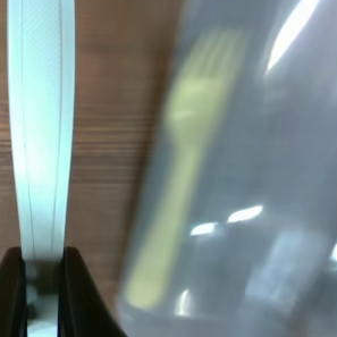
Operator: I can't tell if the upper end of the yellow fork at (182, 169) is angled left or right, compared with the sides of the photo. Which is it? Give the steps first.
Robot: Ends: upper (221, 27); lower (142, 309)
Result: Right
